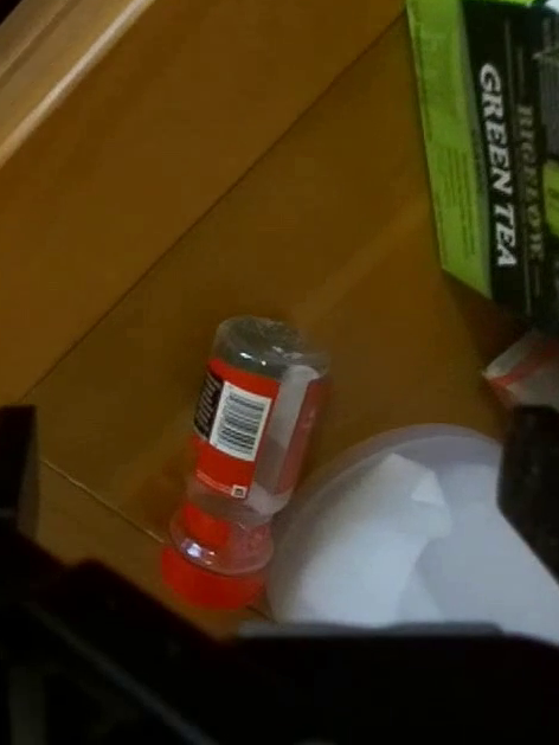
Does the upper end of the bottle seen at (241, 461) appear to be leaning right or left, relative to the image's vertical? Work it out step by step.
Ends: upper (282, 323); lower (199, 605)
Result: right
